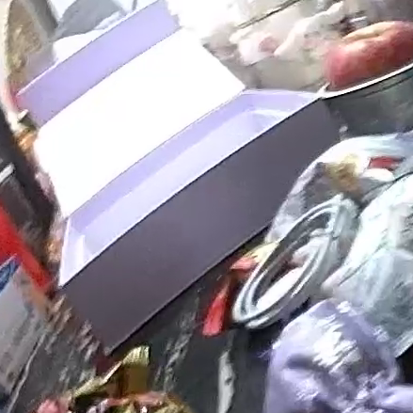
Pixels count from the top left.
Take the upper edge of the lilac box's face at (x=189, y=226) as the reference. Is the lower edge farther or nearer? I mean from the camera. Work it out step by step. Normal (right, down, forward): [0.18, 0.15, -0.97]
Result: Farther.
